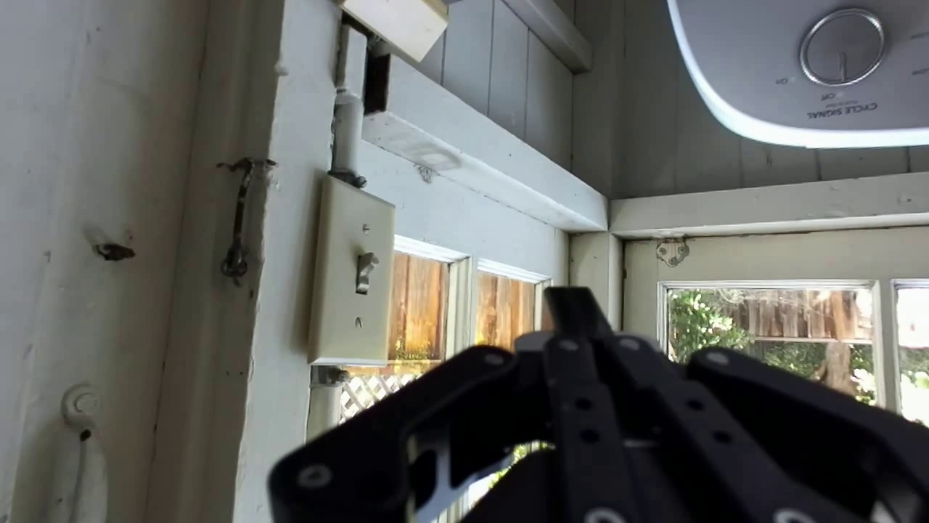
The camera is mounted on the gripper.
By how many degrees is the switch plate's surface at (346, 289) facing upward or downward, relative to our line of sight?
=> 2 degrees up
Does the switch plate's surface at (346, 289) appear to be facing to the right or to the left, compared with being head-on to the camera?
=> right
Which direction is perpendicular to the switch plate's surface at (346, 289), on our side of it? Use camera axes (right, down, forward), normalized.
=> x=0.84, y=-0.05, z=-0.53
